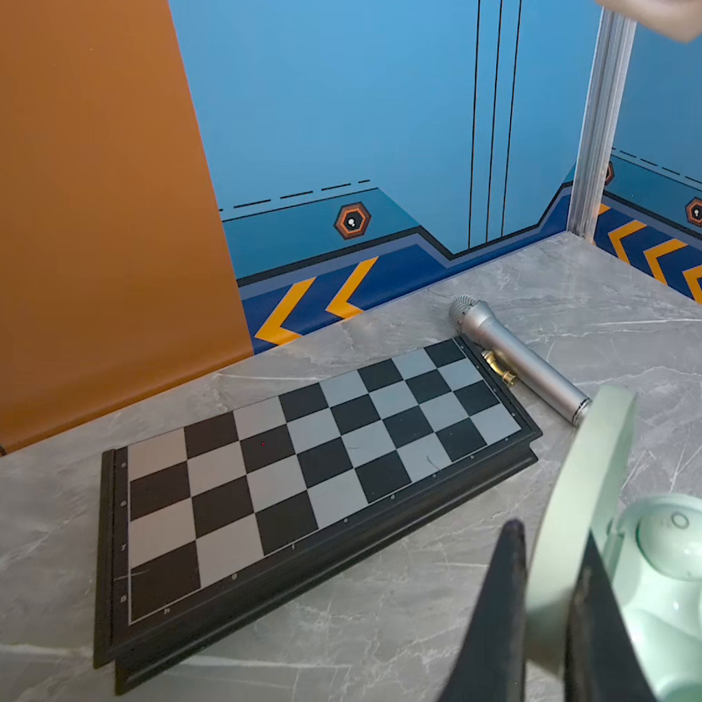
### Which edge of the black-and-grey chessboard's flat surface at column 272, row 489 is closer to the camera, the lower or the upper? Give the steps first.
Normal (right, down, forward): (-0.10, -0.76, -0.65)
Result: lower

